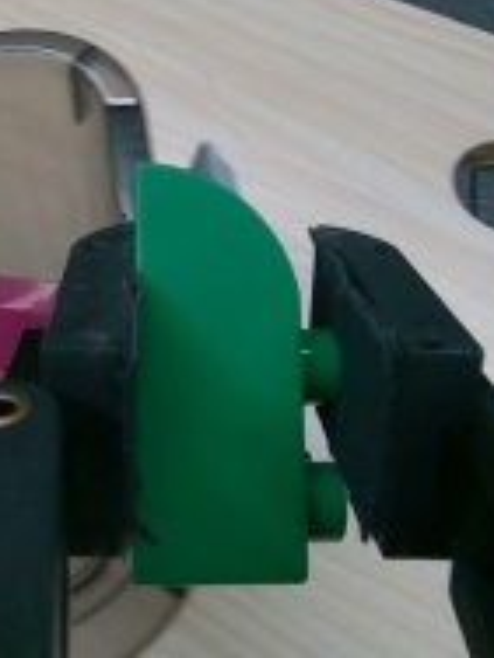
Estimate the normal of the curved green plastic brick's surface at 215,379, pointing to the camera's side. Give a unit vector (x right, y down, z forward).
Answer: (0.13, -0.19, -0.97)
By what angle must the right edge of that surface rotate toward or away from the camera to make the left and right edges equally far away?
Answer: turn it 5° toward the camera
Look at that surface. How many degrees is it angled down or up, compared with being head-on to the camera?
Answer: 7° up
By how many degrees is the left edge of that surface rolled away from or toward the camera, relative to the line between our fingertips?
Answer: 1° toward the camera
